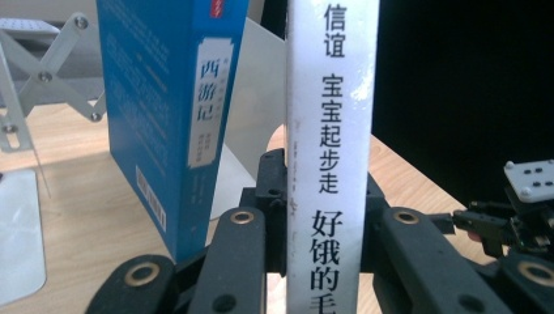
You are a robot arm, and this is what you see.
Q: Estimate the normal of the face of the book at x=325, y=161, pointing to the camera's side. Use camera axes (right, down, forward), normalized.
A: x=0.00, y=0.20, z=-0.98
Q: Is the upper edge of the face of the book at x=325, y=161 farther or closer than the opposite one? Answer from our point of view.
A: closer
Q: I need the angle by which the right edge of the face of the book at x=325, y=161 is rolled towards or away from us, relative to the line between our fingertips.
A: 0°
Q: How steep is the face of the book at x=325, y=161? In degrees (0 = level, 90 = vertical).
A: 63°
